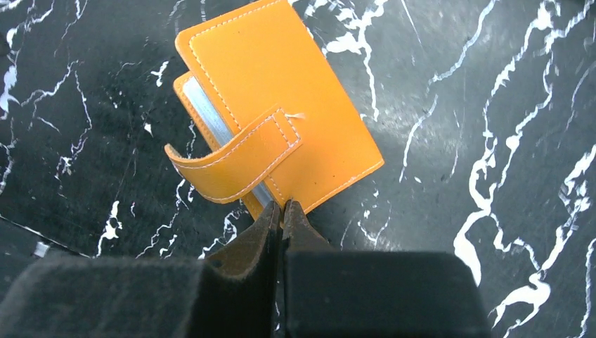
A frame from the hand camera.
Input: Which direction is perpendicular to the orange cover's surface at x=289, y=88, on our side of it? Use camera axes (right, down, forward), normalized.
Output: (0.31, -0.04, -0.95)
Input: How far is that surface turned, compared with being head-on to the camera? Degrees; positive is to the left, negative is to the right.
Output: -17
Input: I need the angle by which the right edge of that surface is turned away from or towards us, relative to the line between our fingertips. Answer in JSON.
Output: {"direction": "away", "degrees": 17}
